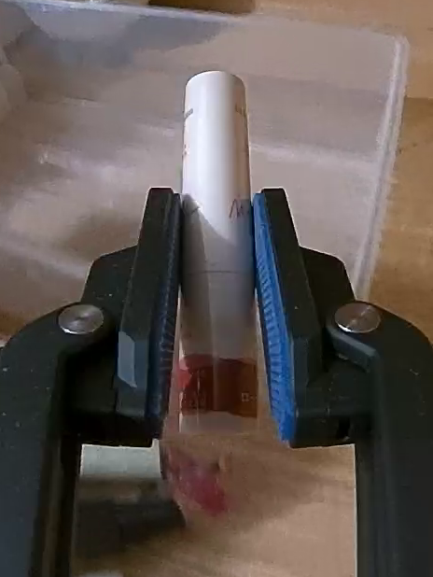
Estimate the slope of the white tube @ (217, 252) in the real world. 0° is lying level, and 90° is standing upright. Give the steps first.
Ends: upper (216, 71); lower (217, 431)
Axis, lower to upper (right, down, forward): [0.00, -0.94, 0.34]
Up: [-0.09, -0.55, -0.83]
Result: 13°.
